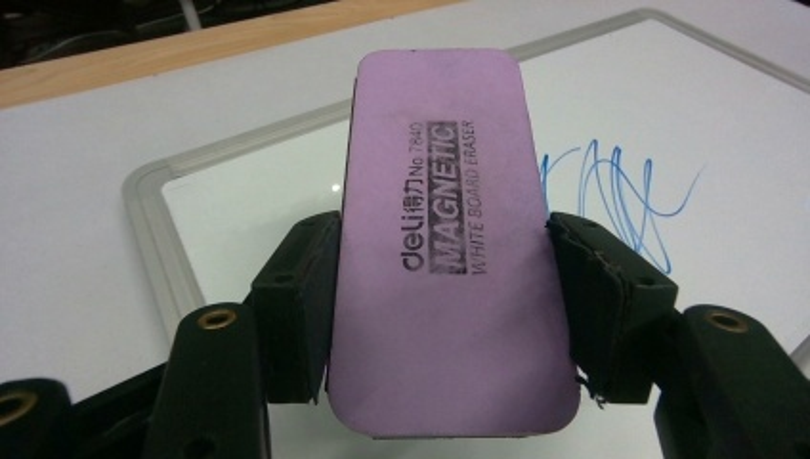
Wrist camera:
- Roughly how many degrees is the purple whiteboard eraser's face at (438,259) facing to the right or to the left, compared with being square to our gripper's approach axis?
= 1° left.
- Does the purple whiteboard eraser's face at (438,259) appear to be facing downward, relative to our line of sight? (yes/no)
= No.
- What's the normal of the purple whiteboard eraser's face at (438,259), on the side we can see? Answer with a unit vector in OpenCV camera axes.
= (-0.01, -0.42, -0.91)
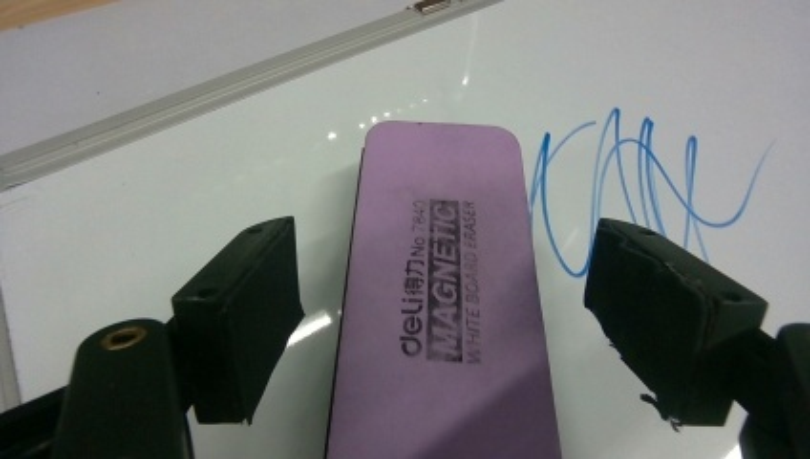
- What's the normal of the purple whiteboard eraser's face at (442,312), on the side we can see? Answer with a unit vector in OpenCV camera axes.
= (0.03, -0.55, -0.84)
